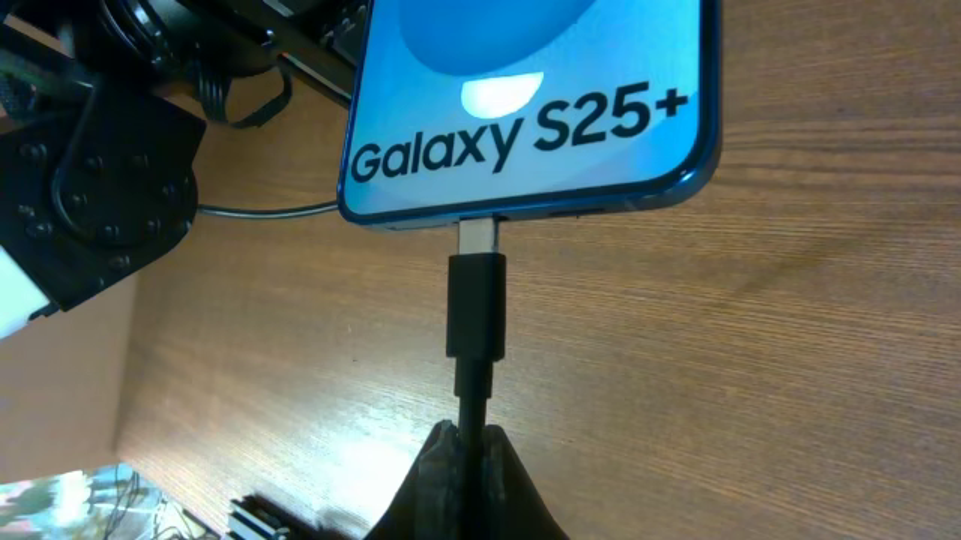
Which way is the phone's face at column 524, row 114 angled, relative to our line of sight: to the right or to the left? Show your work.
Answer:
Normal (right, down, forward): (-0.51, -0.17, -0.84)
Result: left
